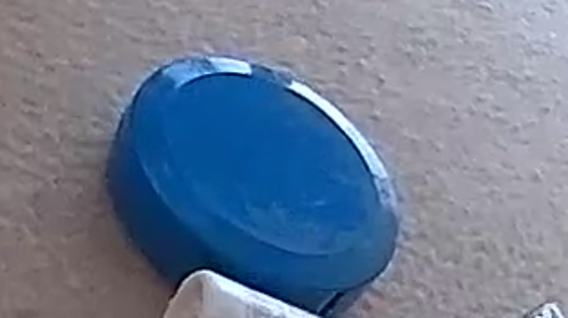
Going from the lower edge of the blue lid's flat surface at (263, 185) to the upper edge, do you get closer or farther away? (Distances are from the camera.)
farther away
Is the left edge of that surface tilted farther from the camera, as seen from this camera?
no
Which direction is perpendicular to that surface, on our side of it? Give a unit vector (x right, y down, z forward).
(0.44, -0.61, -0.66)
